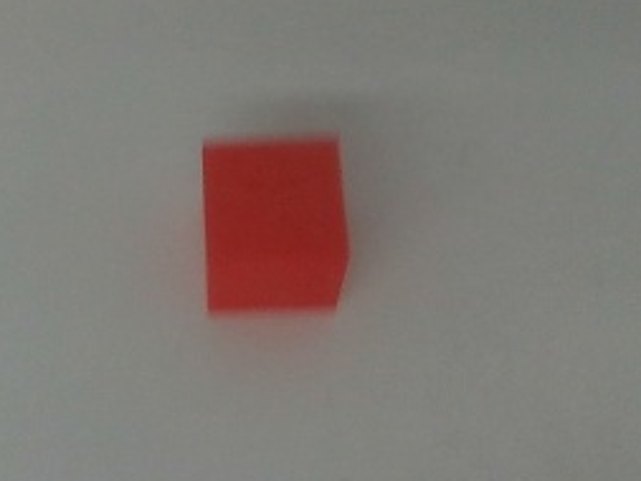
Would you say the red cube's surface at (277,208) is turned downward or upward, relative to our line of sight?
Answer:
Upward
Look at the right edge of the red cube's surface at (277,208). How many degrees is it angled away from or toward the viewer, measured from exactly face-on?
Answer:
2° away from the viewer
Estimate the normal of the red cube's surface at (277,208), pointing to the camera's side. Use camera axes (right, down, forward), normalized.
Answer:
x=0.07, y=-0.49, z=-0.87
